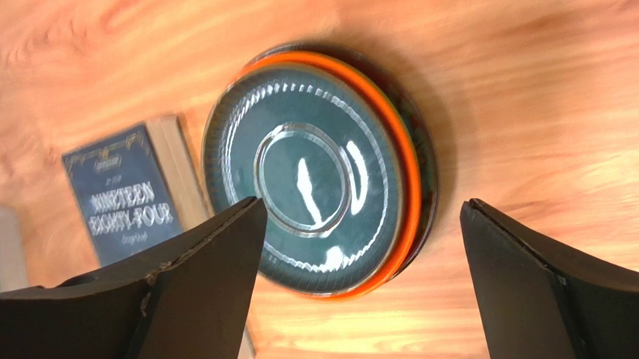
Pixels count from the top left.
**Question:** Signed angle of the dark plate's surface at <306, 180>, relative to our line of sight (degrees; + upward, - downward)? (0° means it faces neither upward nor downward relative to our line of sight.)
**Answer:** -18

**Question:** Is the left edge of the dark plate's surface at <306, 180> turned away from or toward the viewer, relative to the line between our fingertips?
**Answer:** away

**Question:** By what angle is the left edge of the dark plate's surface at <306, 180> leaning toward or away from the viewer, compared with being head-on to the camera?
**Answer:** 35 degrees away

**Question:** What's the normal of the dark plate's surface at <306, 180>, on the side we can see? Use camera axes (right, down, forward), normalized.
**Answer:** (-0.53, 0.26, -0.81)

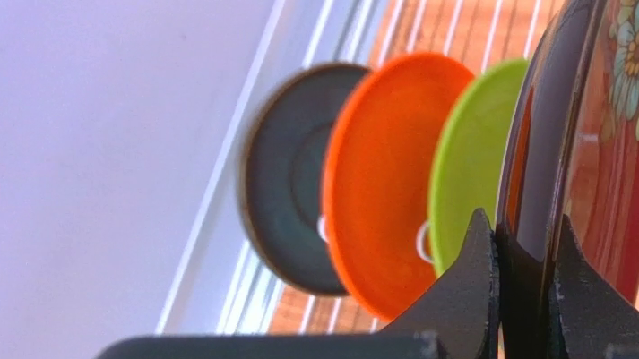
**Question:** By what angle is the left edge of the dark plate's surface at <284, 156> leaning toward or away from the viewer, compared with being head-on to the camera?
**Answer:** 18 degrees toward

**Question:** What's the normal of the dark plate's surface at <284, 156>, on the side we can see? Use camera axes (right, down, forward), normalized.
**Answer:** (0.35, 0.04, -0.93)

